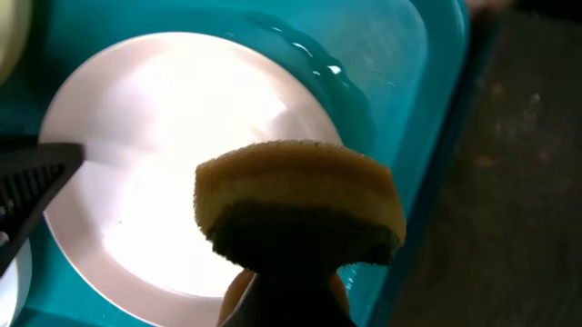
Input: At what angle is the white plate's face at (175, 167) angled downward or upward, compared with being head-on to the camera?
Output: Down by 17 deg.
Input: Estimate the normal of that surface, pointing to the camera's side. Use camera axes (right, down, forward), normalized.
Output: (-0.05, 0.26, -0.96)
